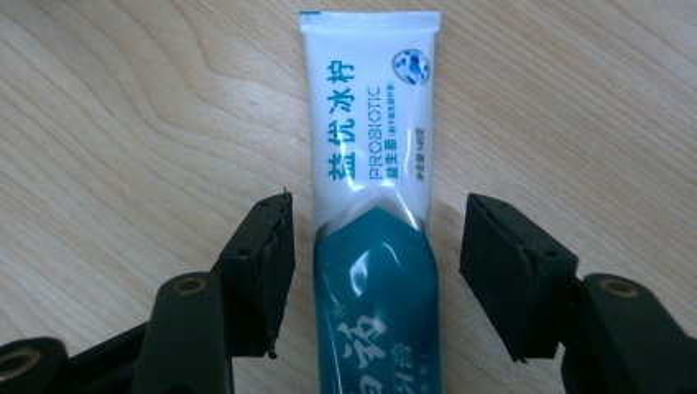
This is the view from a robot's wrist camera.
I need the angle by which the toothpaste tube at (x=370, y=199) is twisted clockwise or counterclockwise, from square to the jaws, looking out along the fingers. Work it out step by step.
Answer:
Ends: upper (x=364, y=7); lower (x=376, y=393)
Axis, lower to upper (right, down, forward): x=-0.02, y=-0.98, z=0.21
Fingers: x=-0.01, y=-0.31, z=0.95
Result: 1° counterclockwise
